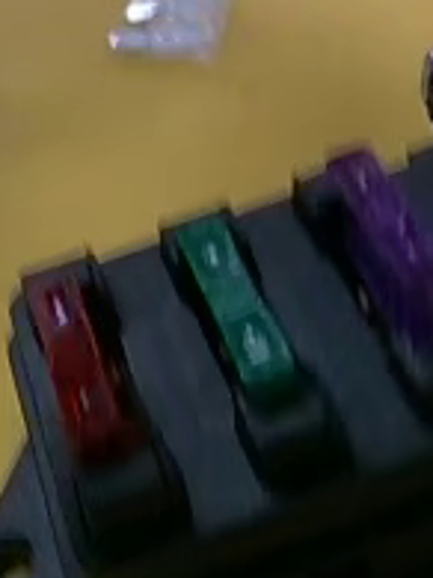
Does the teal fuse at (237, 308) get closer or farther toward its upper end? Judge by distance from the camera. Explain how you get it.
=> Ends: upper (192, 221); lower (283, 400)
Axis, lower to upper (right, down, forward): [-0.31, -0.62, 0.72]
Result: farther
